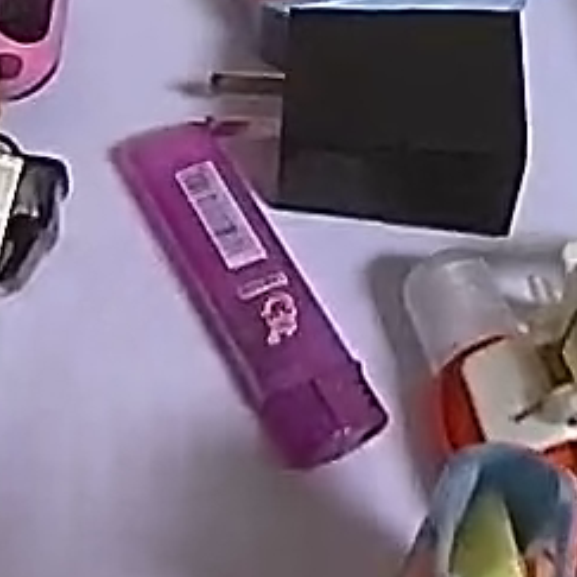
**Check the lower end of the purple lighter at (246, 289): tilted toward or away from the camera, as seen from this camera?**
Toward the camera.

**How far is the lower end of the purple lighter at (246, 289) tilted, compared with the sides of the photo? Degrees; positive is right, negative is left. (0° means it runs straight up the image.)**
31

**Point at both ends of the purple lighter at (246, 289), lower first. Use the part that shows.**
(344, 454) and (147, 124)

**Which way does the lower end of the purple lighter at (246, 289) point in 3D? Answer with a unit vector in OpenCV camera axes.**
x=0.47, y=0.76, z=-0.44

